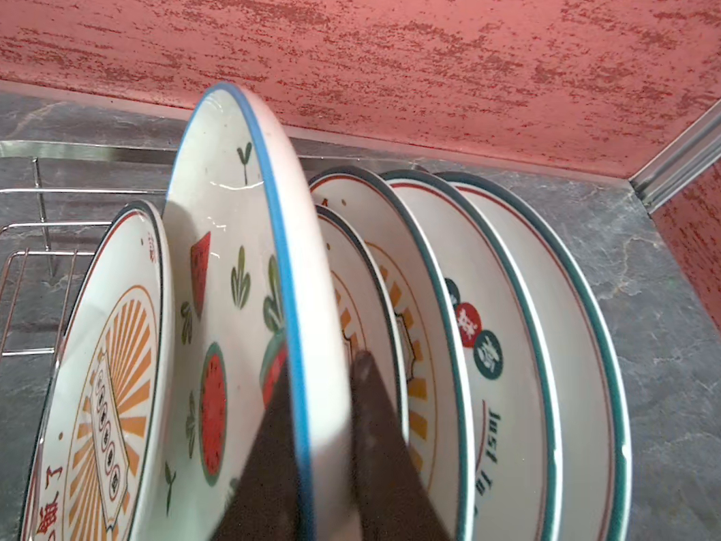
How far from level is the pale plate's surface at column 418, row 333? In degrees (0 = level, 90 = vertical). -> 81 deg
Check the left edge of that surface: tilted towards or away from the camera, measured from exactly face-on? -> Away
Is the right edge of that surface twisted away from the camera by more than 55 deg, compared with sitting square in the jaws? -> No
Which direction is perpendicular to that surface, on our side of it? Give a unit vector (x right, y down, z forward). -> (-0.86, -0.04, -0.51)
